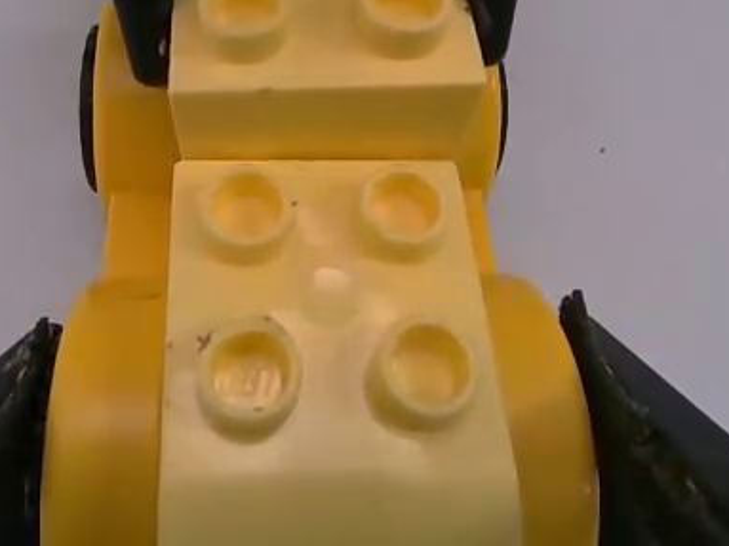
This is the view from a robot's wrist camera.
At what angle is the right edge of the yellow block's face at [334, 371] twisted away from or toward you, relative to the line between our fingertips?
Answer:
1 degree away
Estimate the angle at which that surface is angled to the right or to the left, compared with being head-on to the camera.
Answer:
4 degrees right
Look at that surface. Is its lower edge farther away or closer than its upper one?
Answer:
Closer
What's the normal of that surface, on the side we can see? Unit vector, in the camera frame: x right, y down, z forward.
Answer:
(0.10, -0.40, -0.91)
